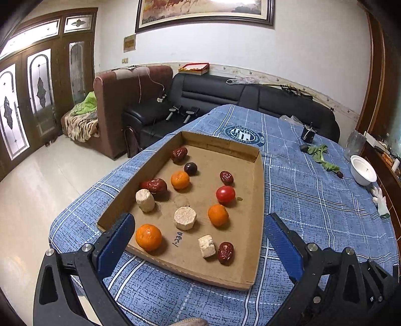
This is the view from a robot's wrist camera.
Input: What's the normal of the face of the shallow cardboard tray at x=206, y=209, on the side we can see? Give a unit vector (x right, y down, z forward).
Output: x=0.11, y=-0.79, z=-0.60
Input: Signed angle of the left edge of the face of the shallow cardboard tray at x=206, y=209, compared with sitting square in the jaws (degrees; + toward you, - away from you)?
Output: 6
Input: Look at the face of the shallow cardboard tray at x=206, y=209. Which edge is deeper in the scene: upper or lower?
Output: upper
